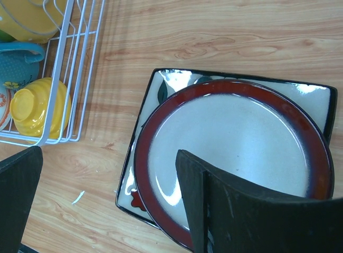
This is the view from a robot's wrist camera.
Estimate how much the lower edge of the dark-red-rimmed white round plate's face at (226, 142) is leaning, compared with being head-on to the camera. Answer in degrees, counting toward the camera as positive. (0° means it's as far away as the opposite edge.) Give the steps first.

Normal (right, down, forward): x=-0.27, y=-0.21, z=-0.94
Result: 8

